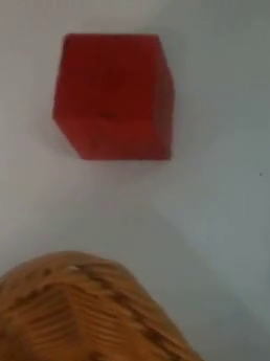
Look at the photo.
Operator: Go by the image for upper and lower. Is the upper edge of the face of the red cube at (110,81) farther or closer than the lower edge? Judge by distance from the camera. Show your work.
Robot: Normal (right, down, forward): [-0.24, -0.40, -0.88]
Result: farther
